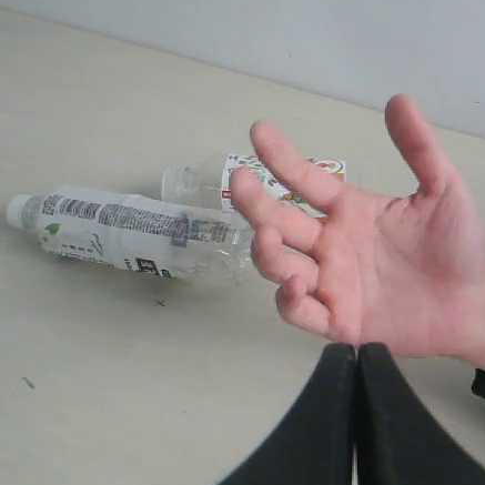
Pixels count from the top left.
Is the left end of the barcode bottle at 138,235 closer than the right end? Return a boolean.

false

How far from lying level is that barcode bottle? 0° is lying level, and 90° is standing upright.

1 degree

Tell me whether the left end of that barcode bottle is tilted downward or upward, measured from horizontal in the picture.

upward

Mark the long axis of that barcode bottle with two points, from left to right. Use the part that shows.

7,206 and 250,259

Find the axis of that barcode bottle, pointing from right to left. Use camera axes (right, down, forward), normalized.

x=-0.93, y=-0.20, z=0.32

